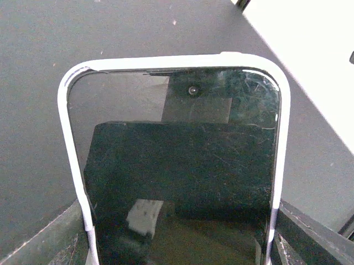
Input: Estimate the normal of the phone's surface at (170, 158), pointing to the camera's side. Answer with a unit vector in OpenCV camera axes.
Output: [-0.09, 0.21, -0.97]
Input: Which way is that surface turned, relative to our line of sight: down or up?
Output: Down.
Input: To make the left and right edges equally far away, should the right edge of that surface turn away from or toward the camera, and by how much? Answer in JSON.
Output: {"turn": "away", "degrees": 7}
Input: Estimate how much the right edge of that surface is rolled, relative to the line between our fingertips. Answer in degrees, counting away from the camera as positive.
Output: -4
